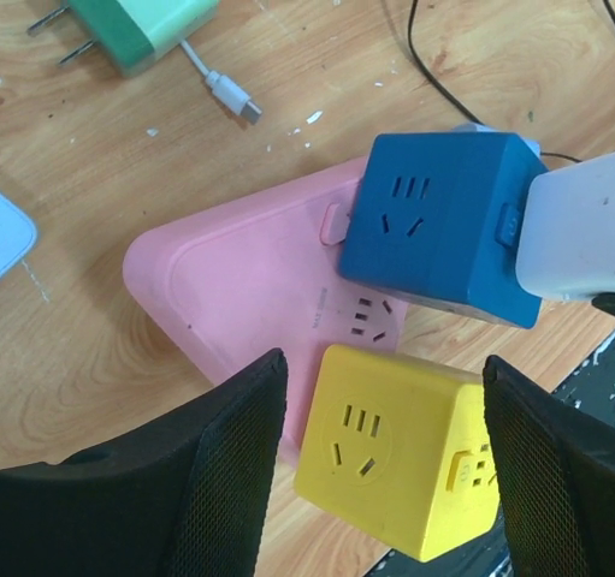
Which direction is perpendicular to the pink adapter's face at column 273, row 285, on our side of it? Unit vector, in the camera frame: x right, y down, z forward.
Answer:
(0.53, 0.12, -0.84)
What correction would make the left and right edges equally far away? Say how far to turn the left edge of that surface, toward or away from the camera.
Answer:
Turn it 28° away from the camera
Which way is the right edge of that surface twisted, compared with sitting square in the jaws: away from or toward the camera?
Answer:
Away
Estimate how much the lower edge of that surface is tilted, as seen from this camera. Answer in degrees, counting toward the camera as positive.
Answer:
-7
